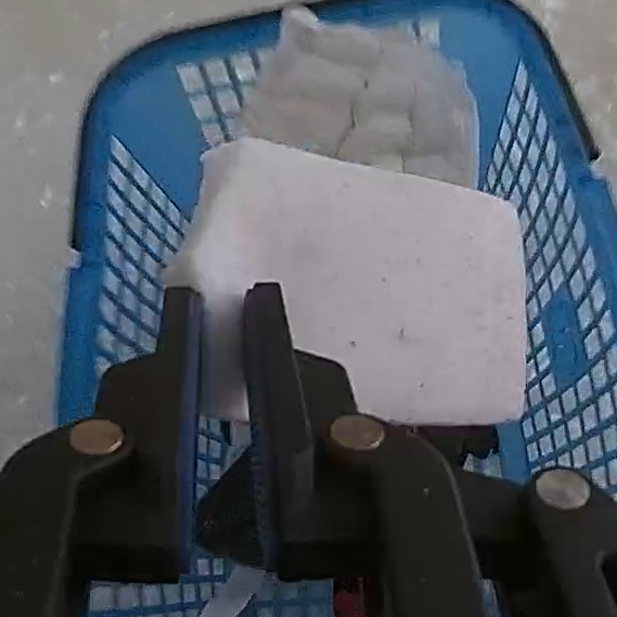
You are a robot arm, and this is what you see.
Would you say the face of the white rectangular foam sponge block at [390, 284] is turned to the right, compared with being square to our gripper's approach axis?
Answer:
Yes.
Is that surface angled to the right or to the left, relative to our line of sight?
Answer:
Right.
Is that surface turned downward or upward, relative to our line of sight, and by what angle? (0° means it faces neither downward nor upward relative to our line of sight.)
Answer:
Up by 17°.
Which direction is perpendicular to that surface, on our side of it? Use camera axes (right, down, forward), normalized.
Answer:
[0.31, -0.23, -0.92]
